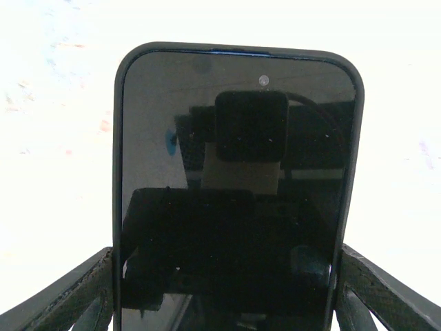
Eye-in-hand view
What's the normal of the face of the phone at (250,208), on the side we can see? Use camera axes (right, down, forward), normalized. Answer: [-0.07, 0.09, -0.99]
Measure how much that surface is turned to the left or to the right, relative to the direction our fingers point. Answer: to the left by 4 degrees
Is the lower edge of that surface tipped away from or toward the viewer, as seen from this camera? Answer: away from the viewer
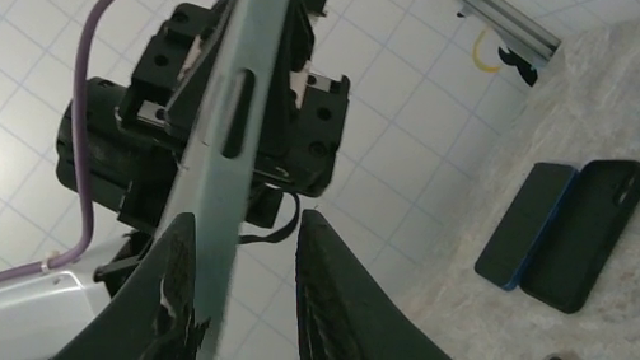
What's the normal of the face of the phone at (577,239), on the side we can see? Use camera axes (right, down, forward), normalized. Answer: [-0.80, -0.57, -0.21]
